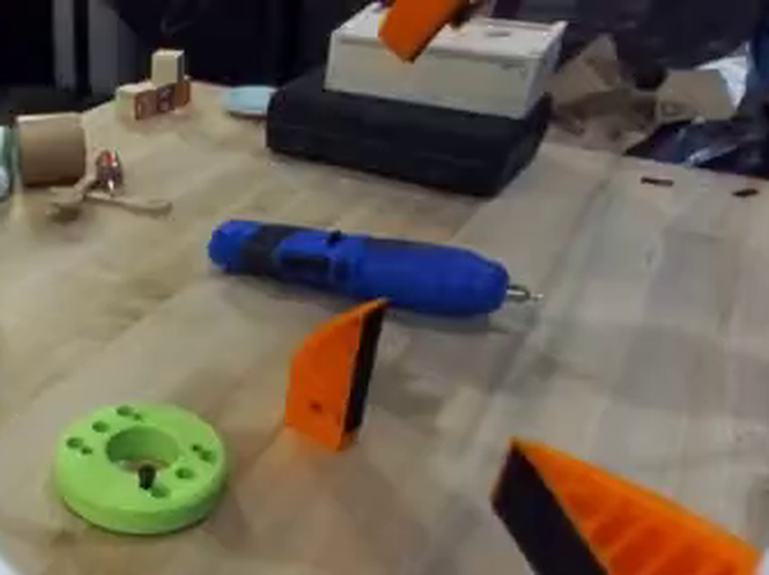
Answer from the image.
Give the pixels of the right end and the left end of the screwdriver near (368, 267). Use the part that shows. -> (541, 298) and (210, 239)
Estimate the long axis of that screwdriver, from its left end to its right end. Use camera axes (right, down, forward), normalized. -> (0.96, 0.21, -0.16)
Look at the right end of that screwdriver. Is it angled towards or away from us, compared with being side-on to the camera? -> towards us
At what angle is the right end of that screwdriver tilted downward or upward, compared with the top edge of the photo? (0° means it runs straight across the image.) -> downward by 10 degrees
